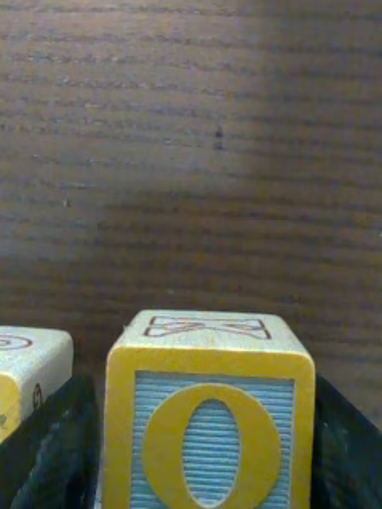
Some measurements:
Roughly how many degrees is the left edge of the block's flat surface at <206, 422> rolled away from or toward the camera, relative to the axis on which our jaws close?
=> 2 degrees away from the camera
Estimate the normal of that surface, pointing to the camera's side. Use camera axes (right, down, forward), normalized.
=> [-0.03, 0.02, -1.00]
